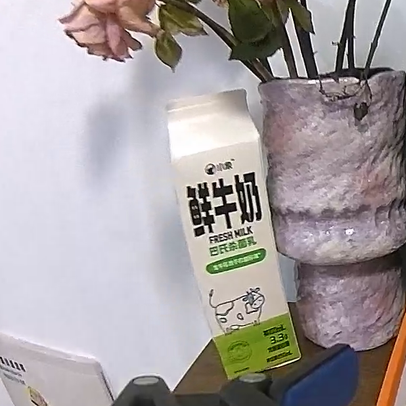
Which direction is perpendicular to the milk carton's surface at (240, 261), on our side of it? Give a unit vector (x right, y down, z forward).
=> (0.10, 0.23, -0.97)
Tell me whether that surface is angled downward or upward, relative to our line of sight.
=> downward
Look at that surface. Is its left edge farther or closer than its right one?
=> closer
